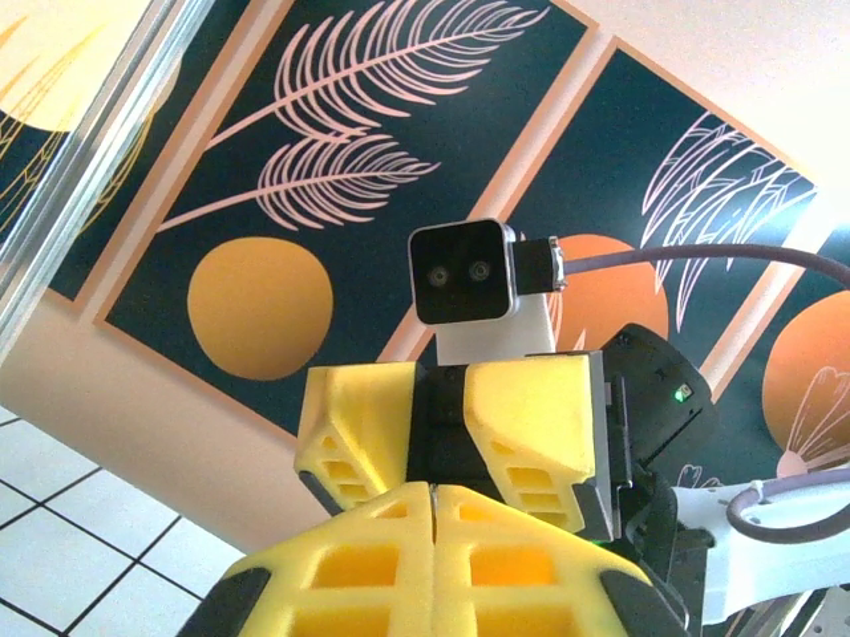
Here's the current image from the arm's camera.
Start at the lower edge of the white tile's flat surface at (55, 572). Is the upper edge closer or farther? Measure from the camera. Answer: farther
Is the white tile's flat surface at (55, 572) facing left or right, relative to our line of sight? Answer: right
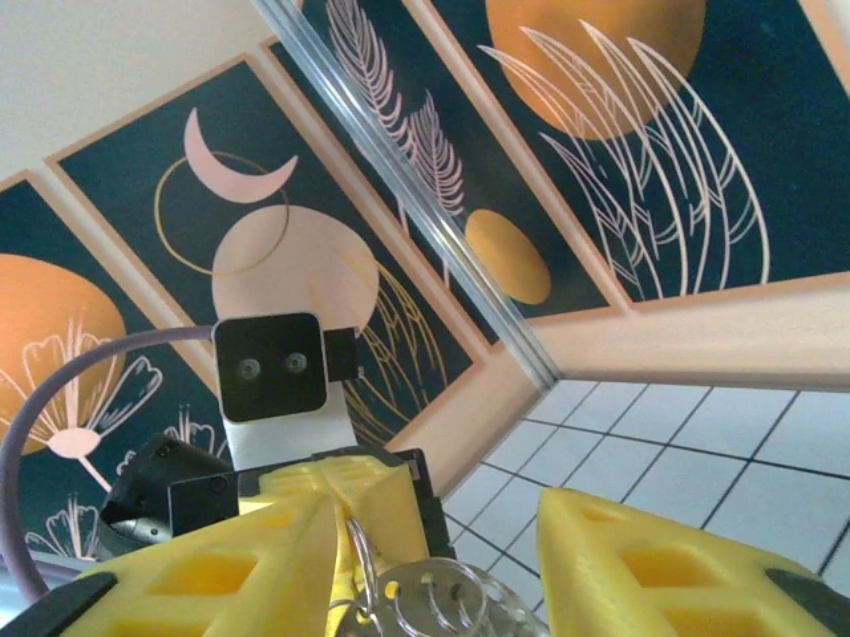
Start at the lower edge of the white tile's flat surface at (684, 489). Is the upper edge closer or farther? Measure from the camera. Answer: farther
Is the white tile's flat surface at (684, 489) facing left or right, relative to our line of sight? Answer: left
